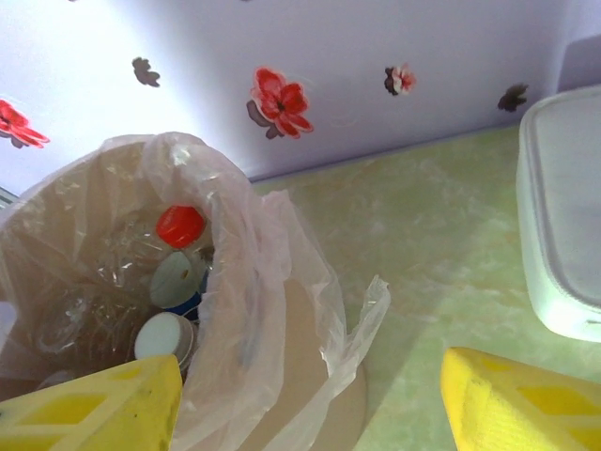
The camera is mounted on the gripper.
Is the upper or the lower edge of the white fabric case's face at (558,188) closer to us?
lower
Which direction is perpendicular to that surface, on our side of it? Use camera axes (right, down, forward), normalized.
x=-0.41, y=-0.49, z=-0.77
